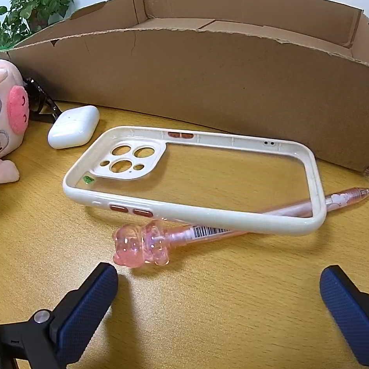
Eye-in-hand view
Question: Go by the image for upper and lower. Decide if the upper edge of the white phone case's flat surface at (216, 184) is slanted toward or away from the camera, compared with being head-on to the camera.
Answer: Away.

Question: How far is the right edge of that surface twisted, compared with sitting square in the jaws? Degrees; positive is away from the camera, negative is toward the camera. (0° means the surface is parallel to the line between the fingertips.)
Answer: -1

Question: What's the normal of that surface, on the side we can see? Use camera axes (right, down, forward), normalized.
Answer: (-0.12, -0.61, -0.78)

